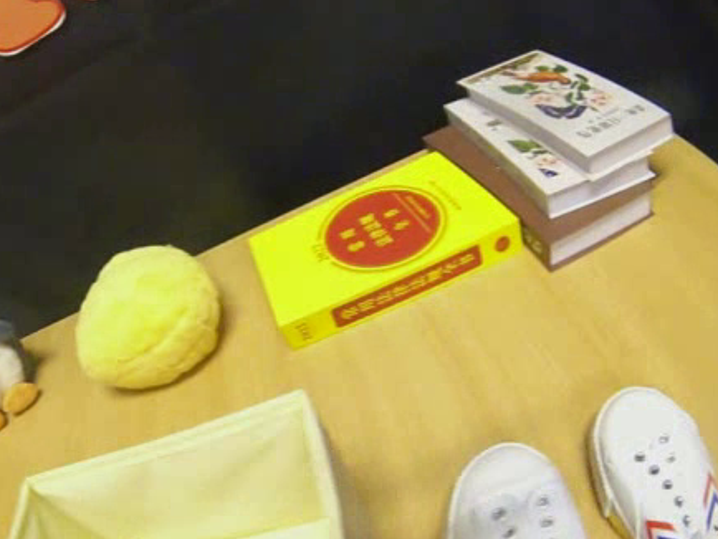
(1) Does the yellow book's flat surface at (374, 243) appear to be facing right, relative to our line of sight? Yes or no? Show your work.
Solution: Normal (right, down, forward): [-0.29, -0.72, -0.63]
Result: No.
